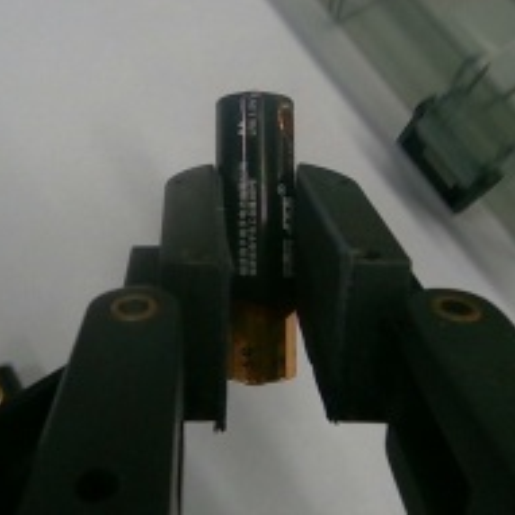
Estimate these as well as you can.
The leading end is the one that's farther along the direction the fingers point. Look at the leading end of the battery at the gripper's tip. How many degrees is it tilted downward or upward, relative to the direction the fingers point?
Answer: Up by 66 degrees.
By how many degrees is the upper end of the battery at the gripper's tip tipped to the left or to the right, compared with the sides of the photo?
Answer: Left by 2 degrees.
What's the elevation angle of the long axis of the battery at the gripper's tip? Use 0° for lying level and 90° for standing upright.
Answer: 14 degrees.
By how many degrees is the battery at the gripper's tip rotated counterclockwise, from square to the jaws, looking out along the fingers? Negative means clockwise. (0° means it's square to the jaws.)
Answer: 1
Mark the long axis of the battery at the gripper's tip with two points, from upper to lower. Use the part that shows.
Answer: (257, 92) and (266, 384)
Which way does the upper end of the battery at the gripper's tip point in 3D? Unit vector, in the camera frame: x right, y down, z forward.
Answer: x=-0.02, y=-1.00, z=-0.02
